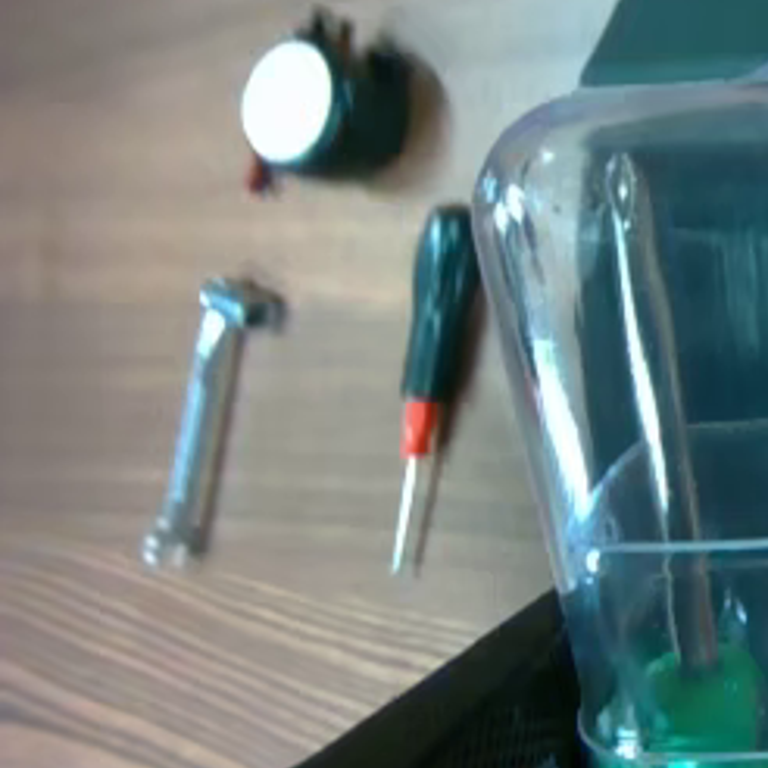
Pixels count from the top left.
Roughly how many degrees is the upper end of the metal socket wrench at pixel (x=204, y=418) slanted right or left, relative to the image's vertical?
Right by 12 deg
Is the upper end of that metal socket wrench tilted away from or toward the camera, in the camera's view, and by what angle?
Toward the camera by 18 deg
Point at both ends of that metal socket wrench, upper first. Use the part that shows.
(x=234, y=278) and (x=172, y=566)
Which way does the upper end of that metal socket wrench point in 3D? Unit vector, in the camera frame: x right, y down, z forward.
[0.16, -0.95, -0.27]
